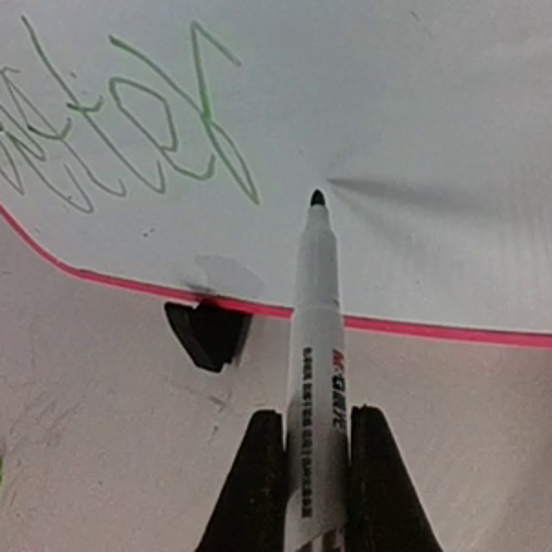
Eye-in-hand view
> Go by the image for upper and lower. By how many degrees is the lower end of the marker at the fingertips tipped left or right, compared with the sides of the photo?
0 degrees
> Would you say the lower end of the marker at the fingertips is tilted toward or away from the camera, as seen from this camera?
toward
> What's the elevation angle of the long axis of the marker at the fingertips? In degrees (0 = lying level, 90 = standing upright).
25 degrees
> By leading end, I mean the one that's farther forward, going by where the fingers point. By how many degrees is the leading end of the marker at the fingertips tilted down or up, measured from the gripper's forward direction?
1 degree down
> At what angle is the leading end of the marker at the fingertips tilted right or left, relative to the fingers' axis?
0 degrees
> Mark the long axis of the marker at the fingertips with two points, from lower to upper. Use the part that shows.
(317, 551) and (320, 191)
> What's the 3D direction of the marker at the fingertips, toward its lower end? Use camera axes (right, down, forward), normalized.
[-0.06, 0.65, -0.76]
